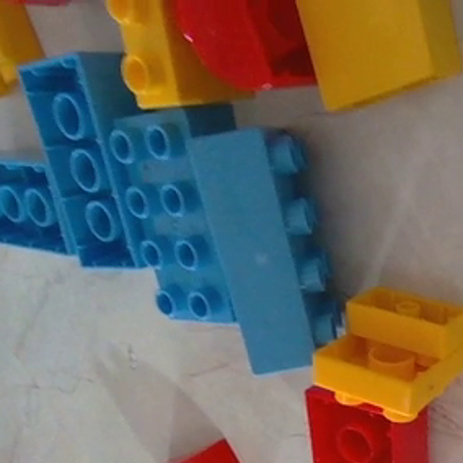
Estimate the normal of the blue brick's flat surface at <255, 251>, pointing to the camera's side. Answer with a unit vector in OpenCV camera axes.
x=-0.26, y=0.15, z=-0.95

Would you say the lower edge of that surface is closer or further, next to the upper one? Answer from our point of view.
Further.

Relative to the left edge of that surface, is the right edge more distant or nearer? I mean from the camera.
Nearer.

